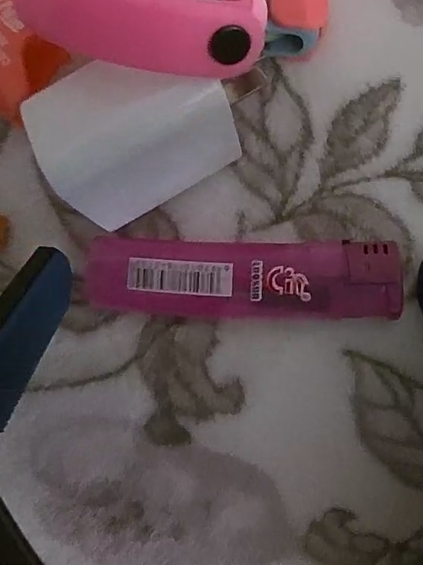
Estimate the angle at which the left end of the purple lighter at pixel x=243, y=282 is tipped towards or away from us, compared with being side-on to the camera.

Away from us by 3 deg.

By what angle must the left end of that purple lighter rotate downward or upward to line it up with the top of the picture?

Turn it downward by 1 deg.

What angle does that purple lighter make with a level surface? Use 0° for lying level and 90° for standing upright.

3 deg.

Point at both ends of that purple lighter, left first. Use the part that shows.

x=81, y=271 and x=405, y=278

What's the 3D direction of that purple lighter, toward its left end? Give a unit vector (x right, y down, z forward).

x=-0.99, y=-0.03, z=0.11

